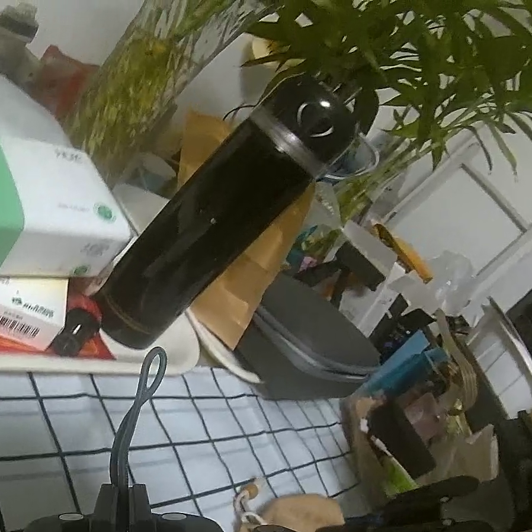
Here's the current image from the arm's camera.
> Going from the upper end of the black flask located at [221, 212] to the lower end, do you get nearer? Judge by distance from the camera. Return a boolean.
false
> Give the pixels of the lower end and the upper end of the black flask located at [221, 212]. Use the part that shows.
[111, 336] and [332, 93]
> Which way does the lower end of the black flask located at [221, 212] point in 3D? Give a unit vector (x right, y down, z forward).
[-0.70, 0.68, 0.23]
